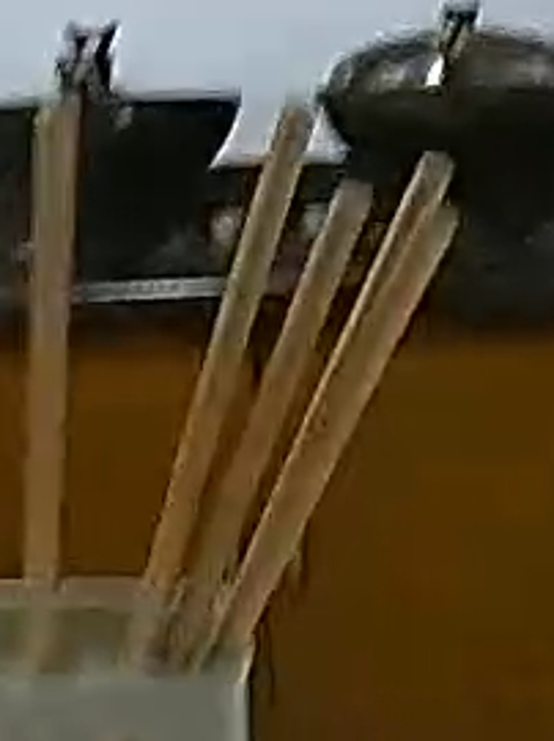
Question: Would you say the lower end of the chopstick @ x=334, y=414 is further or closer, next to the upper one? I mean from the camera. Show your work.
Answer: Ends: lower x=216, y=669; upper x=453, y=161
Axis, upper to lower (right, down, forward): x=-0.35, y=0.80, z=0.48
Result: further

